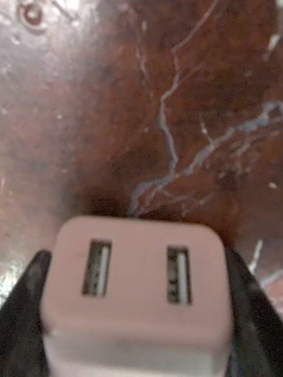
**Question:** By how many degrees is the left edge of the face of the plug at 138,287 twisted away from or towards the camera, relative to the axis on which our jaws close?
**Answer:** 0°

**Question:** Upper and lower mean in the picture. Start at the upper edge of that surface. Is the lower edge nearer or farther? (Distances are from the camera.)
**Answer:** nearer

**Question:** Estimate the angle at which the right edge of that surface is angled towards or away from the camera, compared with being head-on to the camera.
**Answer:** 2° away

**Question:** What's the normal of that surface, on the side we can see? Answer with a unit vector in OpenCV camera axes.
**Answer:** (0.03, -0.61, -0.79)

